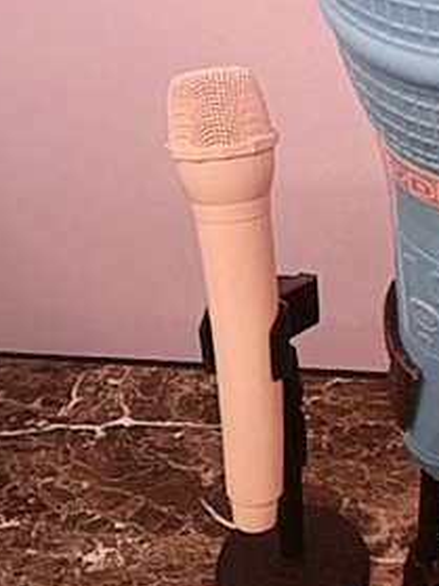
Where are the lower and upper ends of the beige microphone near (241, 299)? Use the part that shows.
(254, 532) and (208, 69)
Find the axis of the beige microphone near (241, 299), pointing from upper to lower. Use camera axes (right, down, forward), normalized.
(0.10, 0.92, 0.39)
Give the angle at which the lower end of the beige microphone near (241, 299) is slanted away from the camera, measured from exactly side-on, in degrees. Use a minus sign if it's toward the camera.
26
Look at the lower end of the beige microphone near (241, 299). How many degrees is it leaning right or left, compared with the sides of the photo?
Right by 6 deg.
